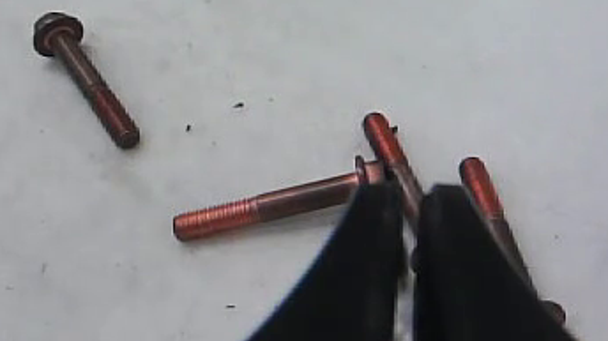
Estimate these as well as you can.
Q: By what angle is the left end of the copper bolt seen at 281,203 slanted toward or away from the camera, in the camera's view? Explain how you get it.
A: Ends: left 173,231; right 384,176
Axis, right to left (right, down, forward): [-0.97, 0.24, 0.05]
Result: 5° away from the camera
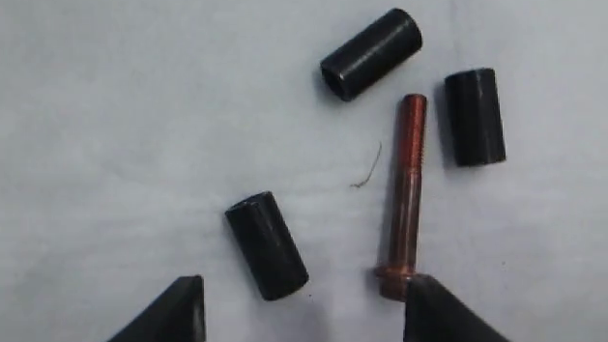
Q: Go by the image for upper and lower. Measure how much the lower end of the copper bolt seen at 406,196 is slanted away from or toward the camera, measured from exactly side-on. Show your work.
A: Ends: lower 398,300; upper 415,94
Axis, upper to lower (right, down, forward): [-0.09, 1.00, -0.03]
Result: 0°
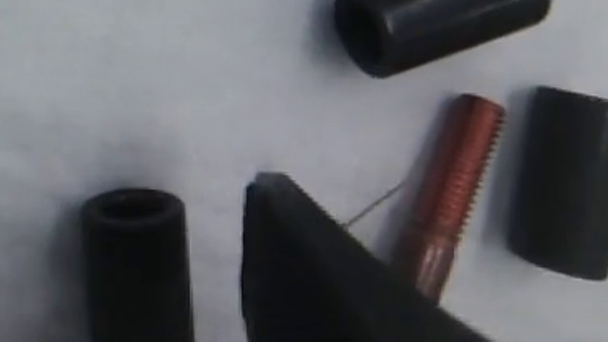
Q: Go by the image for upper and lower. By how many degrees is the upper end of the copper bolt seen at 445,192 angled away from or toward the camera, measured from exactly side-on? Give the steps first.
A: Ends: upper 480,96; lower 411,290
Axis, lower to upper (right, down, forward): [0.38, -0.92, 0.08]
Result: 7° away from the camera
